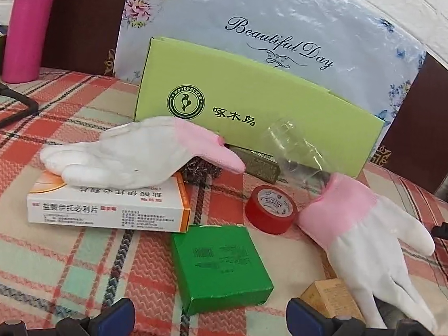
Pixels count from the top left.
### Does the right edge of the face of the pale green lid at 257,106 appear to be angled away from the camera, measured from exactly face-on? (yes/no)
Yes

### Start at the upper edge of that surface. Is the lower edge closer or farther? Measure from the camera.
Farther

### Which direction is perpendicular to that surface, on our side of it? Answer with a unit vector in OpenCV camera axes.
(0.12, 0.47, -0.88)

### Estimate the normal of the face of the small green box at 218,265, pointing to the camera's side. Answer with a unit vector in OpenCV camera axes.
(0.27, -0.81, -0.51)

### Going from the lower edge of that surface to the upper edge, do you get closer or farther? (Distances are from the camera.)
Farther

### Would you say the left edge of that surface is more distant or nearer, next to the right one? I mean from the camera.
Nearer

